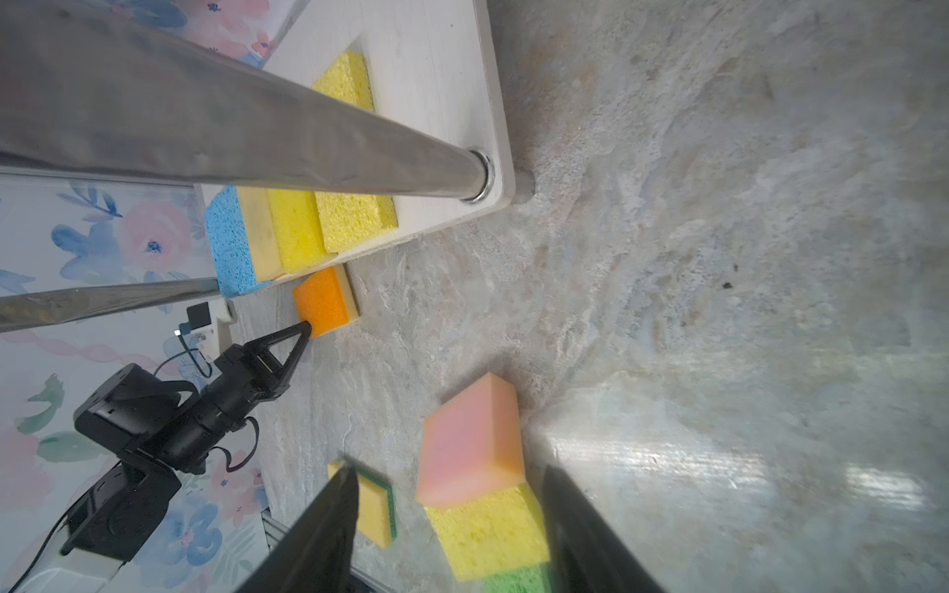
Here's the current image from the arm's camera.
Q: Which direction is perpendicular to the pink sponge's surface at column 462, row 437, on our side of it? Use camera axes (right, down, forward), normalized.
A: x=-0.78, y=-0.44, z=-0.44
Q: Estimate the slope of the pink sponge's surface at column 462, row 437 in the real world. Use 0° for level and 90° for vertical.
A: 43 degrees.
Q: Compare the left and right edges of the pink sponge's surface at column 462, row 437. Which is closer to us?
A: The right edge.
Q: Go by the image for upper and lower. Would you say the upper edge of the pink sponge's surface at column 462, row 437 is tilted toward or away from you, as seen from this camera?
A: Away from me.
